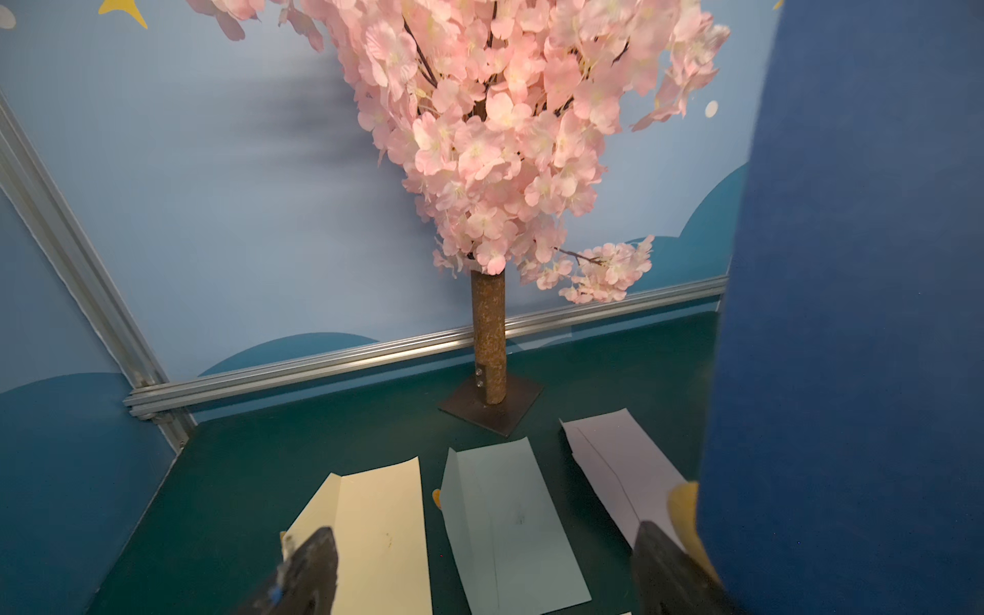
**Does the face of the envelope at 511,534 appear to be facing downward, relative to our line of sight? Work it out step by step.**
Normal (right, down, forward): [-0.05, -0.89, -0.46]
Result: nope

